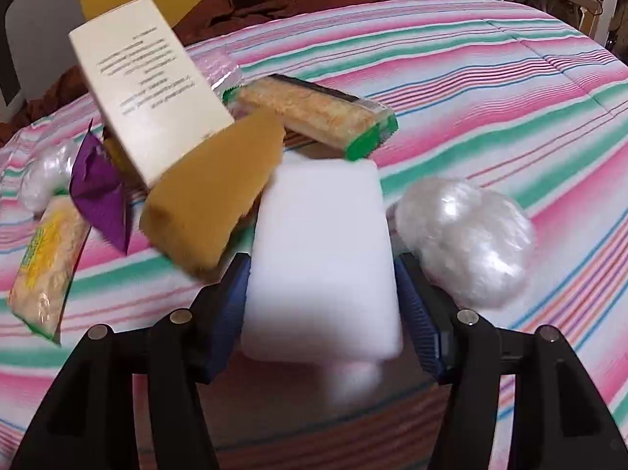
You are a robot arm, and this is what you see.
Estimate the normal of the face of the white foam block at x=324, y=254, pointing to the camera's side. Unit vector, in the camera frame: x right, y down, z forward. (-0.03, -0.58, -0.82)
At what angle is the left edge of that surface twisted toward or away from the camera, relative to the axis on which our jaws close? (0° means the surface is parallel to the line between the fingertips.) 1° away from the camera
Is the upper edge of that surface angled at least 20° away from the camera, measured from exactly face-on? yes
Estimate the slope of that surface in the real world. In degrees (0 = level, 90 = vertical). 7°
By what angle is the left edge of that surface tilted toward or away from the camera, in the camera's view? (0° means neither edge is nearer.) 0°
